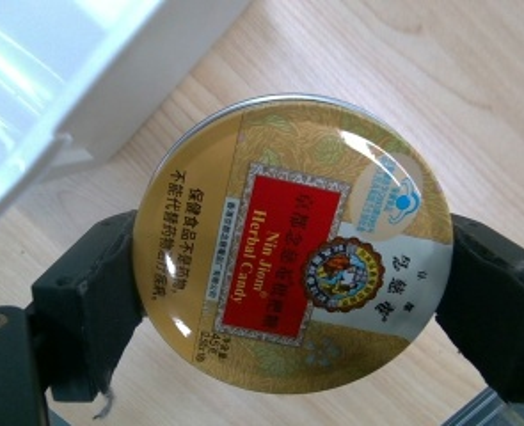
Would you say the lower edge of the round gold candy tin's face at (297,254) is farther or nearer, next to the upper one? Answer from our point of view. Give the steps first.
Normal (right, down, forward): [0.01, 0.26, -0.96]
Result: farther
